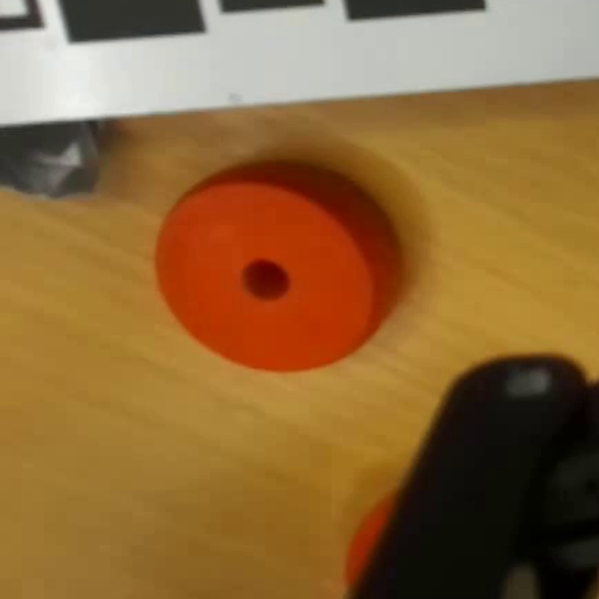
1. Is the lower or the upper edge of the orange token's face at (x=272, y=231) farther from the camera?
The lower edge
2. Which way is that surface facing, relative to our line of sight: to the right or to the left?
To the left
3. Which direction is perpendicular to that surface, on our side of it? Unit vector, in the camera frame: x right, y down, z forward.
[-0.45, 0.46, -0.77]
